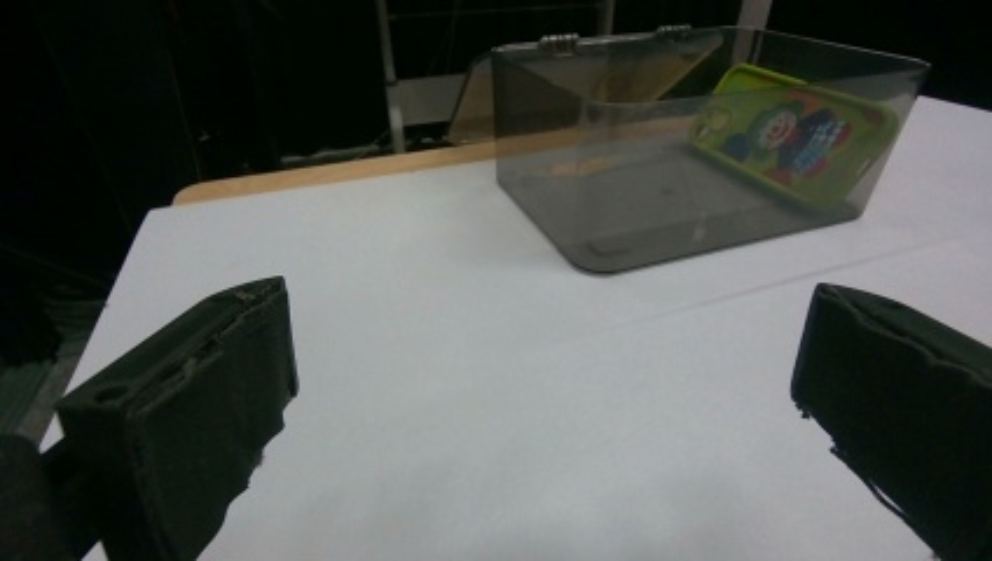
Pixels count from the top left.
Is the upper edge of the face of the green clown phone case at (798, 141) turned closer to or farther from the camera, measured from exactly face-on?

Closer

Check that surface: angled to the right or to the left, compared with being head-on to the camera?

Right

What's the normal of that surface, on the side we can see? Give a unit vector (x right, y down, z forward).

(0.33, 0.54, -0.78)

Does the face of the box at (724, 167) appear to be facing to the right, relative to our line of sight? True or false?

True

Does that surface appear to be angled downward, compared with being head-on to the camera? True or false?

True

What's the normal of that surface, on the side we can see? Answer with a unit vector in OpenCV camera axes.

(0.32, 0.54, -0.78)

